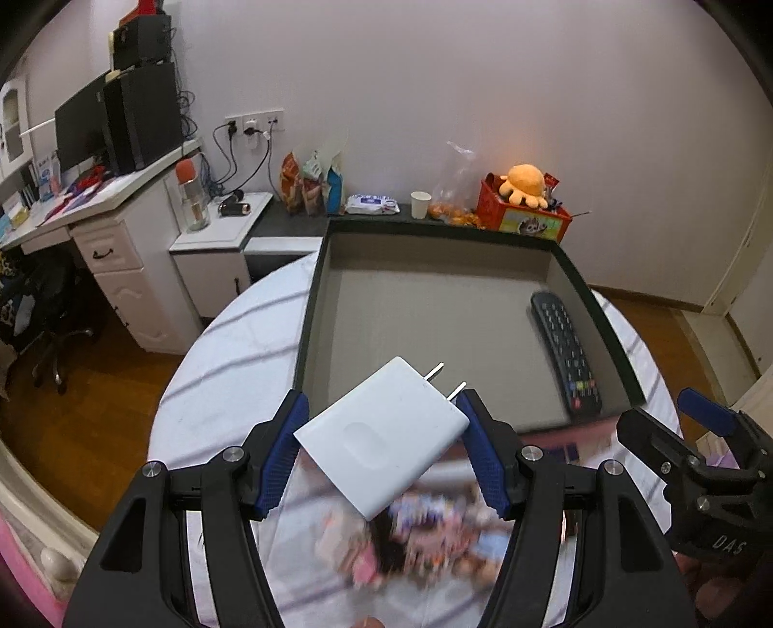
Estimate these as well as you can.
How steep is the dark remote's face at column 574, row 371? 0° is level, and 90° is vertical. 3 degrees.
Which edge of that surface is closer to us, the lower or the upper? The lower edge.
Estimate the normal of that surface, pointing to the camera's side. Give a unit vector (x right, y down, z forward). [0.06, -0.64, -0.77]
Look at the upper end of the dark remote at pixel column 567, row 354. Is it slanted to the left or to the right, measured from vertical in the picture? To the left.
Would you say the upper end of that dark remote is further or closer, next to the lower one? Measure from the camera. Further.
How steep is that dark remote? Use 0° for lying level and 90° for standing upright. 3 degrees.
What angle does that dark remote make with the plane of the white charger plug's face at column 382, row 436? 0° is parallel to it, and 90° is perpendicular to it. 1 degree.
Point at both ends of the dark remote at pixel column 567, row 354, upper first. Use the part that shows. column 540, row 290 and column 588, row 419
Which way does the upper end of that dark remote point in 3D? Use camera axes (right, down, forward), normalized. [-0.03, -0.77, 0.63]
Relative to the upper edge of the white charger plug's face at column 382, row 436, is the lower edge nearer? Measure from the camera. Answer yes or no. Yes.
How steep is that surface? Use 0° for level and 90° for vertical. 5 degrees.
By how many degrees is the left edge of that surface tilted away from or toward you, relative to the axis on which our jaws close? 0 degrees.
